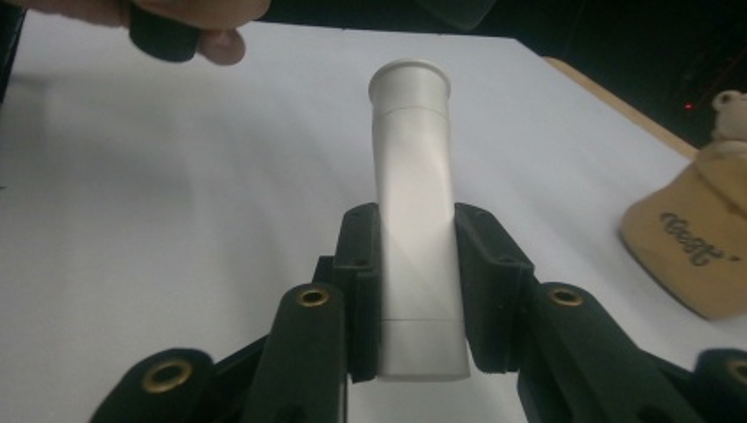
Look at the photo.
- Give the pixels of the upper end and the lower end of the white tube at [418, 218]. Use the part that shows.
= [406, 60] and [431, 380]
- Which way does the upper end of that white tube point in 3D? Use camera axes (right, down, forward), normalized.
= (-0.02, -0.89, 0.45)
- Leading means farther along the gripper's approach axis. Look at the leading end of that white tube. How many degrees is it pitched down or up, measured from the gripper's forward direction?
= Up by 45 degrees.
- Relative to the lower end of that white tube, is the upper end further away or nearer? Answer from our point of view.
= Further away.
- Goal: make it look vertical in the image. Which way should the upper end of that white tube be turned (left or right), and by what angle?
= Turn it right by 4 degrees.
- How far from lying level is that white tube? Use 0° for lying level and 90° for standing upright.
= 18 degrees.
